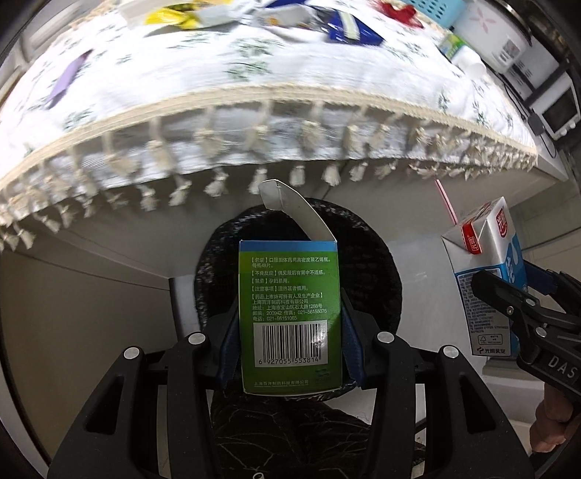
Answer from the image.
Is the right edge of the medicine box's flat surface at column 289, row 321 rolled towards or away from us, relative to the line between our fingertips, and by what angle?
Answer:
5 degrees away
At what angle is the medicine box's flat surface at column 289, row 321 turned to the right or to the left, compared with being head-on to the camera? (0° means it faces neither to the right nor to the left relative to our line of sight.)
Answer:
6 degrees right
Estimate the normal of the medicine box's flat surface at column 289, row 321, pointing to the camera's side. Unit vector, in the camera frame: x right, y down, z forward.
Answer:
x=0.11, y=-0.30, z=-0.95
